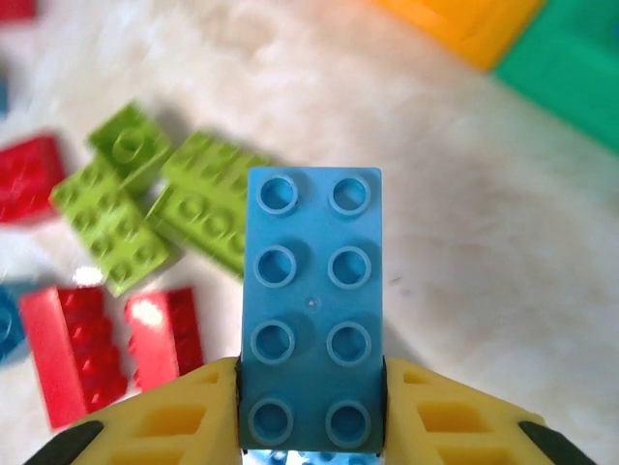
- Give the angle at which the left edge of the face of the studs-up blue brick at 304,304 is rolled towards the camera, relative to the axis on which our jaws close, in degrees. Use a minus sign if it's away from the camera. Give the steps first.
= Normal (right, down, forward): [-0.03, -0.14, -0.99]
Line between the fingertips: [1.00, 0.00, 0.00]
Result: -2
